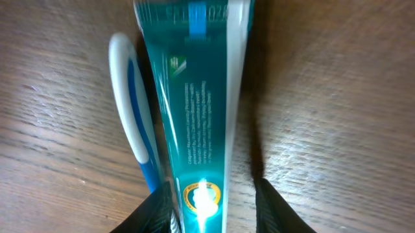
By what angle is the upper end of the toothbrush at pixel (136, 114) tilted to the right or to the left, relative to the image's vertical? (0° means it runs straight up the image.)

To the left by 14°.

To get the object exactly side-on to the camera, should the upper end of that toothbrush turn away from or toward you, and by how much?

Turn it away from me by 18°.

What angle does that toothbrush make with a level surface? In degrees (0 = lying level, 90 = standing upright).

6°.

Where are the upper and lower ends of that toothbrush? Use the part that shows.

(115, 33) and (155, 190)

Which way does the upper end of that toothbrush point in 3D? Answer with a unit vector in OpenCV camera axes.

(-0.12, -0.93, -0.34)

